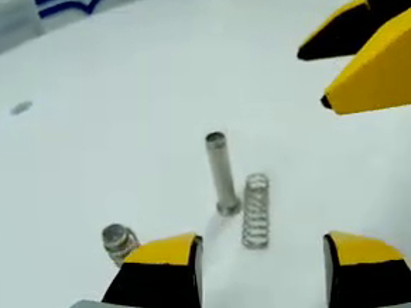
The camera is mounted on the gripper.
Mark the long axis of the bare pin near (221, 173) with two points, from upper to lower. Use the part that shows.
(214, 131) and (230, 215)
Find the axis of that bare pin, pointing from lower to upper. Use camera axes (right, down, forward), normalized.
(-0.16, -0.76, -0.63)
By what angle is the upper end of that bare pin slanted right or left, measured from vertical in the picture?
11° left
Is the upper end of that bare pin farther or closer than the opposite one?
closer
